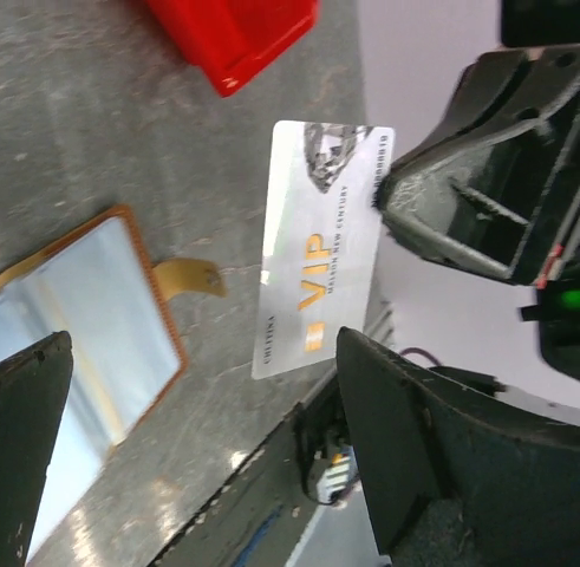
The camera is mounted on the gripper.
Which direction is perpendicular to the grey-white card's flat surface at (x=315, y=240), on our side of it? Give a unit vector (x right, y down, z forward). (0.66, 0.29, -0.70)
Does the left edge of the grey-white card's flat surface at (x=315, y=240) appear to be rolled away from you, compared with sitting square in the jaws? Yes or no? No
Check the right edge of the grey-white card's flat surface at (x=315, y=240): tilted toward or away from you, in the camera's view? Away from me
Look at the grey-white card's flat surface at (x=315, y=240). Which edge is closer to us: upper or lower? The upper edge
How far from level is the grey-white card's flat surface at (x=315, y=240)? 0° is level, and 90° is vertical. 29 degrees
